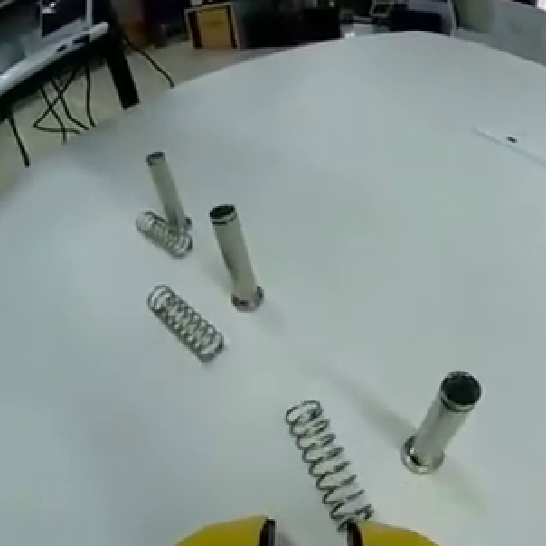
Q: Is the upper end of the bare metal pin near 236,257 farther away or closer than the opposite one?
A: Closer.
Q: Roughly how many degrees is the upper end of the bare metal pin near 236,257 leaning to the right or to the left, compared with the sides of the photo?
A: 17° to the left.
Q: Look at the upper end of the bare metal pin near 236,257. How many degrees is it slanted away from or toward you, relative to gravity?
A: 0°.
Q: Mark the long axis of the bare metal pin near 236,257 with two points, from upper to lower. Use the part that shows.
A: 220,205 and 252,309
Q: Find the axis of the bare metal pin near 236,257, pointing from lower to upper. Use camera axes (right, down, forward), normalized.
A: [-0.16, -0.70, -0.69]
